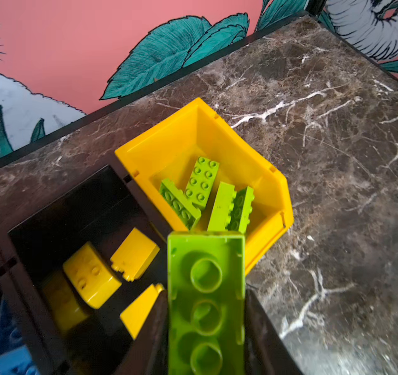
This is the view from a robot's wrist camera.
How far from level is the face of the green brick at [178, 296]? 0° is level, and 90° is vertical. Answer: 17°.
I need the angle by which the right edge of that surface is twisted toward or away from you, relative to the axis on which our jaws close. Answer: Toward by 2°.
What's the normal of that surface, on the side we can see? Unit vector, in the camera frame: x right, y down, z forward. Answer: (-0.05, -0.11, -0.99)
